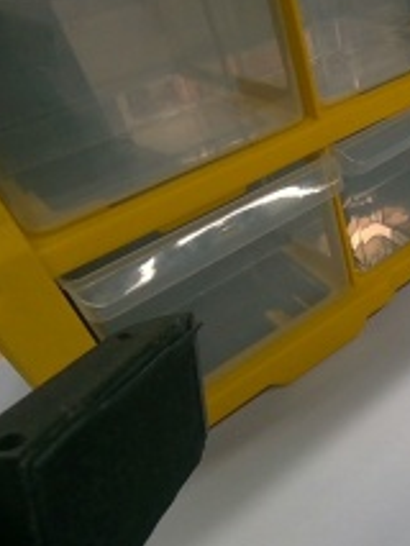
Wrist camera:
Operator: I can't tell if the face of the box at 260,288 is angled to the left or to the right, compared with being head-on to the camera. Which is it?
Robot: Right
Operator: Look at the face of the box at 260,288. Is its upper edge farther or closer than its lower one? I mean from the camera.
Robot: Closer
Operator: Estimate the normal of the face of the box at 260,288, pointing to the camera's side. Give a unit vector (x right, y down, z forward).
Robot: [0.47, 0.40, -0.79]
